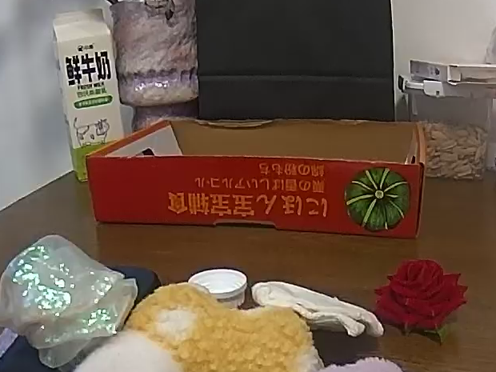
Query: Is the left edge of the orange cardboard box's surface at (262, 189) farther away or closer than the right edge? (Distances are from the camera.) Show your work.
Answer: Normal (right, down, forward): x=-0.25, y=0.30, z=-0.92
Result: Farther away
